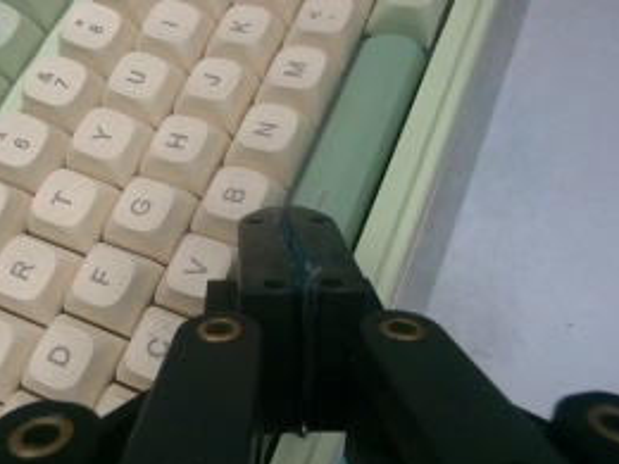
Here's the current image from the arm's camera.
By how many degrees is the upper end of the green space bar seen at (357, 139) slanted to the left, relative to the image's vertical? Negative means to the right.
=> -22
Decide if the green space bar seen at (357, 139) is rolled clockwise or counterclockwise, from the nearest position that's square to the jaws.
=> CW
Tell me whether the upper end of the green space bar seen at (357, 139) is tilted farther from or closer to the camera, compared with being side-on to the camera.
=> farther
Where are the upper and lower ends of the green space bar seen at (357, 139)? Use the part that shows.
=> (399, 36) and (319, 231)
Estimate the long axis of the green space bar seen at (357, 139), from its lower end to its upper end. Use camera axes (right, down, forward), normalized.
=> x=0.35, y=-0.84, z=0.42
